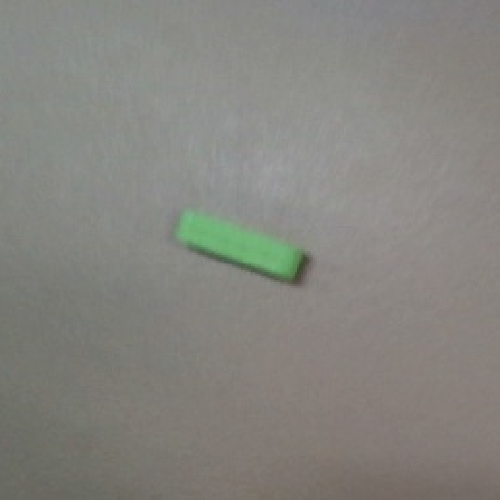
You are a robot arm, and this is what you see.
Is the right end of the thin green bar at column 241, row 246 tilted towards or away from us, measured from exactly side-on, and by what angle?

Towards by 21 degrees

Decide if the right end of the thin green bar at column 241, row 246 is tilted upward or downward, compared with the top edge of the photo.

Down

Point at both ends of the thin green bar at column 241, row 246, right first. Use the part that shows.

column 301, row 267 and column 178, row 224

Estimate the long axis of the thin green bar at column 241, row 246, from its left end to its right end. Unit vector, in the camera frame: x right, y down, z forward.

(0.89, 0.30, -0.35)

